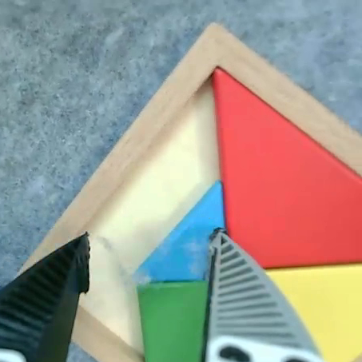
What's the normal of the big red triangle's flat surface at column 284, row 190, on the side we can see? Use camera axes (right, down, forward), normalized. x=0.05, y=0.14, z=-0.99
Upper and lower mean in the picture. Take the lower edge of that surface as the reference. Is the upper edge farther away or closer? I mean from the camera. Closer
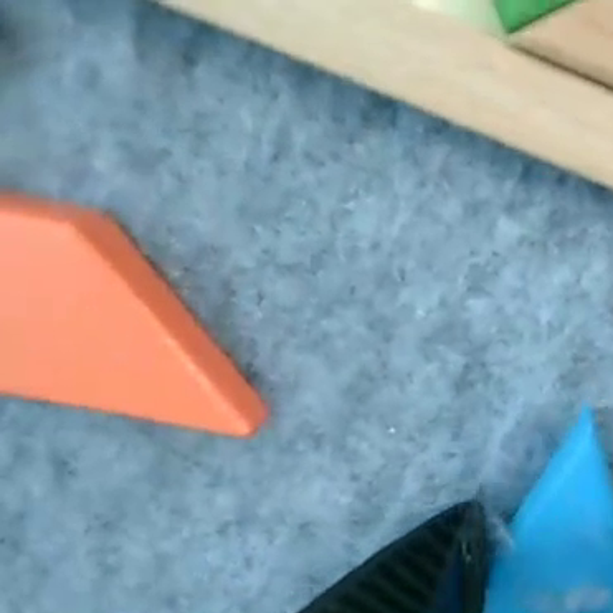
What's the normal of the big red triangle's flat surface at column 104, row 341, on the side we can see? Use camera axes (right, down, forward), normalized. x=-0.28, y=0.32, z=-0.90
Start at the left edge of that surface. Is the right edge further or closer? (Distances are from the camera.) Closer
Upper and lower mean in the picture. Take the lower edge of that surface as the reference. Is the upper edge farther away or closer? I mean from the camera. Closer
